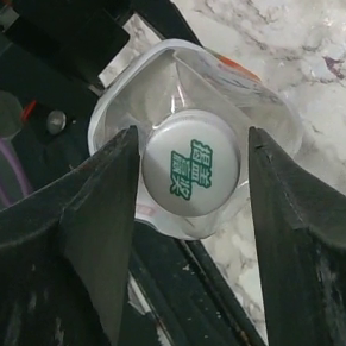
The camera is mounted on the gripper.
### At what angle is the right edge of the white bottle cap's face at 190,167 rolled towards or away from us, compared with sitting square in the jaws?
away by 2°

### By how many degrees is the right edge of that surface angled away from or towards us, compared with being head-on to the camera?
towards by 1°

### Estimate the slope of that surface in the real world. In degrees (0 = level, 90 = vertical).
32°

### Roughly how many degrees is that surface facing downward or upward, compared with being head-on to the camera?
down by 12°

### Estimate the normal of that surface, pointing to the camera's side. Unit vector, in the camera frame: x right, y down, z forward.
(-0.05, 0.22, -0.97)

